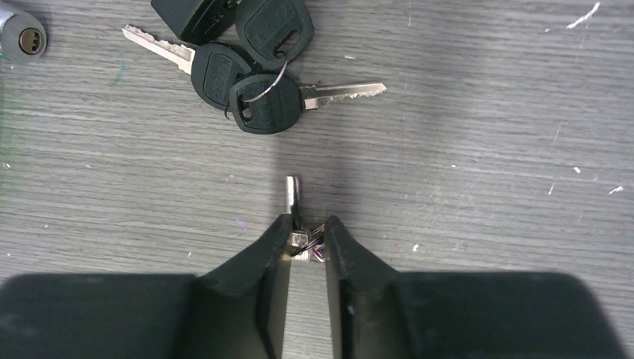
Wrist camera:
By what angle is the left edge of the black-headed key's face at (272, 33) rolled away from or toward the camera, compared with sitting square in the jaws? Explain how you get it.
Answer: Normal (right, down, forward): [-0.23, 0.35, -0.91]
Line between the fingertips: [1.00, 0.00, 0.02]
Result: away from the camera by 14 degrees
